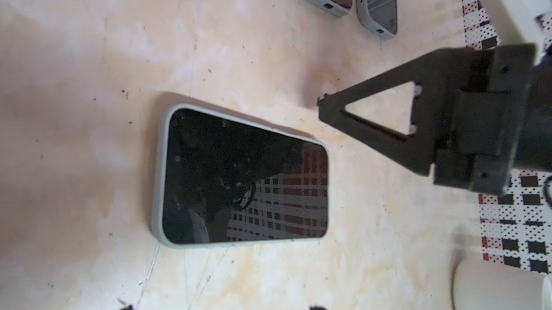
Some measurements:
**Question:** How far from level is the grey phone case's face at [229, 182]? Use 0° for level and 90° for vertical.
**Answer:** 1 degree

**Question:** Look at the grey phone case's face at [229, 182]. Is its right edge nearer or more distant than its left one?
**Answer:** more distant

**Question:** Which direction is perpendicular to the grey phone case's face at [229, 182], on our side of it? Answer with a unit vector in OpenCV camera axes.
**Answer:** (0.73, -0.07, -0.68)

